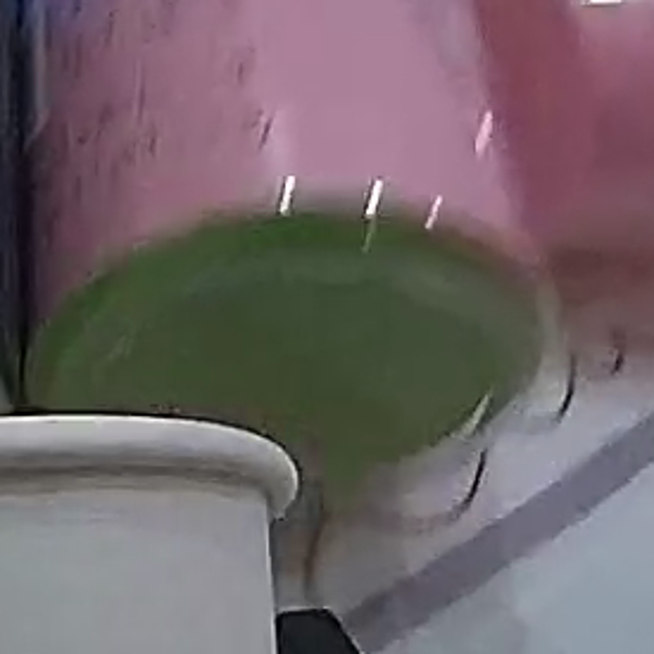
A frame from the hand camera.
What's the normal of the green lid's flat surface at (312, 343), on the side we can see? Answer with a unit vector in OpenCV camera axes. x=0.19, y=0.75, z=-0.63
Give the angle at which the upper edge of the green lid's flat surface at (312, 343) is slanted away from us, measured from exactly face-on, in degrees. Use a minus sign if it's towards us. -51
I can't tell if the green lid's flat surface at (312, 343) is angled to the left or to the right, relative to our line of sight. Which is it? to the right
